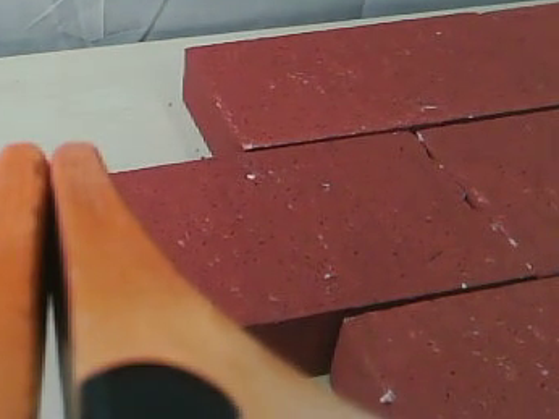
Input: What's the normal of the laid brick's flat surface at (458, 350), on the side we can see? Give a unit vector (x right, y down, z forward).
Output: (0.14, -0.72, -0.68)
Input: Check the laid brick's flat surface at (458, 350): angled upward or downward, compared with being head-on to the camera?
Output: upward
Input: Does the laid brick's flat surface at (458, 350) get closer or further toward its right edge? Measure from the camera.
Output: further
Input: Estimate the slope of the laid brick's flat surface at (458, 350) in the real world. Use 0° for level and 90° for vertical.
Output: 0 deg
